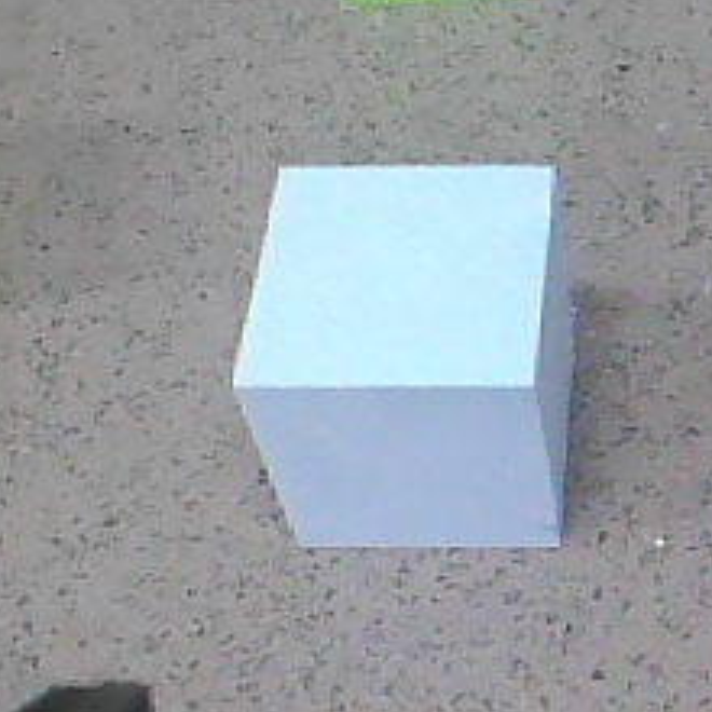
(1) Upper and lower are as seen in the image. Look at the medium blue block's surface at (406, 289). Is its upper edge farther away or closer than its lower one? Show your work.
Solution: Normal (right, down, forward): [-0.19, -0.62, -0.76]
Result: Farther away.
